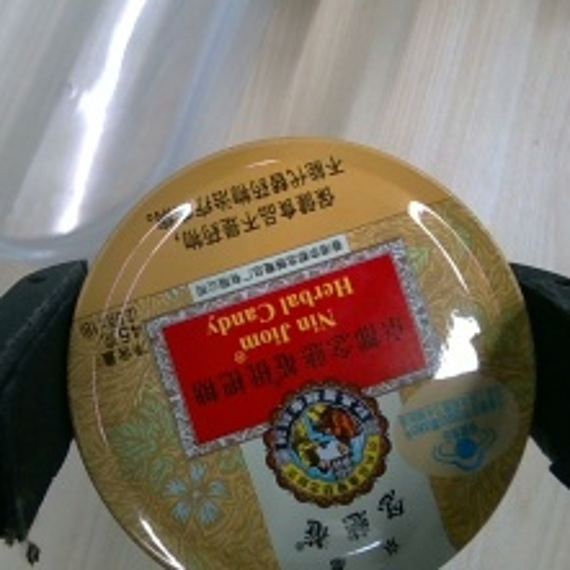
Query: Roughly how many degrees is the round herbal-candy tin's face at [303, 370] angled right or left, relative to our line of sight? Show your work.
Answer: Normal (right, down, forward): (0.11, -0.03, -0.99)
Result: 8° right.
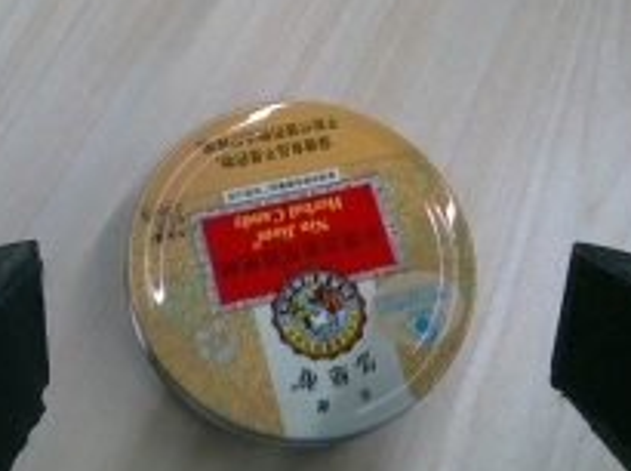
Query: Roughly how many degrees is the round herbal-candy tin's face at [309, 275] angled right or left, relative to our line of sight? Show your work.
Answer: Normal (right, down, forward): (0.17, -0.32, -0.93)
Result: 10° right.
